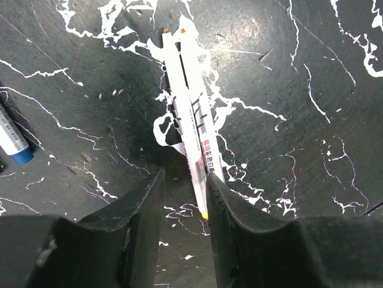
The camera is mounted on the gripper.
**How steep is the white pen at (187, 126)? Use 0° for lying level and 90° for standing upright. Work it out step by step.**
Ends: lower (207, 218); upper (165, 29)
Axis, upper to lower (right, down, forward): x=0.19, y=0.88, z=0.44
Up: x=0.23, y=0.44, z=-0.87
Result: 3 deg.

